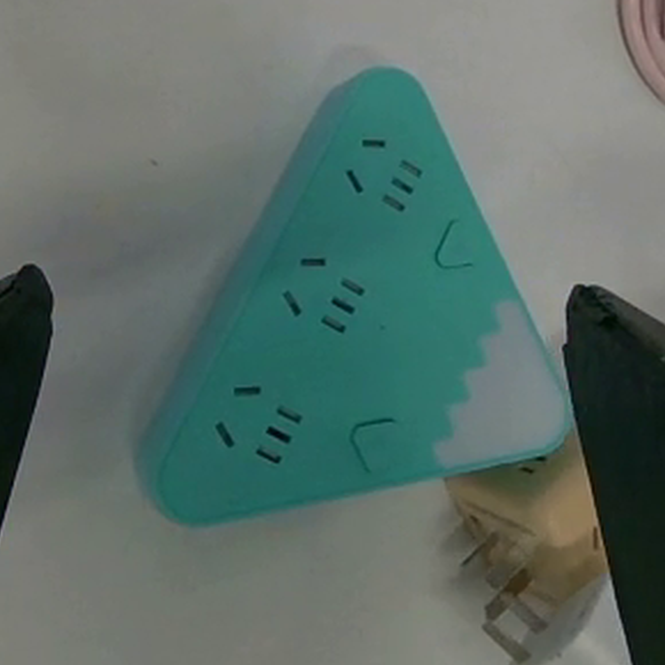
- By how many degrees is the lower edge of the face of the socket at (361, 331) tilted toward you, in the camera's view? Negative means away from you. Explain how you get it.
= Normal (right, down, forward): [0.32, 0.03, -0.95]
Result: -1
